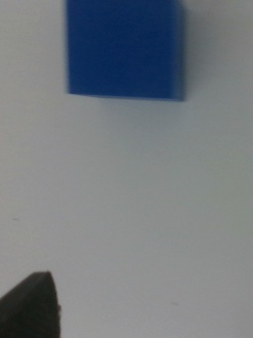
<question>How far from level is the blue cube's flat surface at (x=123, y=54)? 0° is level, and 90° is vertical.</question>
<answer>2°</answer>
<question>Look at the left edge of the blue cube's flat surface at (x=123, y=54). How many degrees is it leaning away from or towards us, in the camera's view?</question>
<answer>Away from us by 16°</answer>
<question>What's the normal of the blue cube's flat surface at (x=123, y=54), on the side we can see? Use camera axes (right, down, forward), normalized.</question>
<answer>x=-0.26, y=0.13, z=-0.96</answer>
